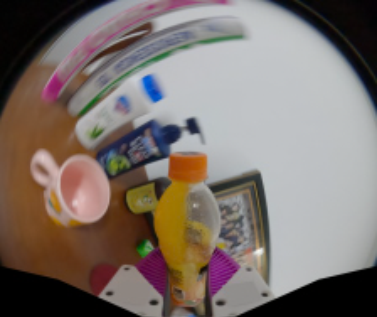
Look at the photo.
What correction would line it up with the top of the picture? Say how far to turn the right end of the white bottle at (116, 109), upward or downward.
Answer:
turn it 36° down
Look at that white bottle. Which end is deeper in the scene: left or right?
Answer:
left
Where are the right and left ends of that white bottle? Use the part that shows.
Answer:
(158, 83) and (80, 141)
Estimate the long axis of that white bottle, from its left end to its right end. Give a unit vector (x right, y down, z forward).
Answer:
(0.91, -0.35, -0.22)
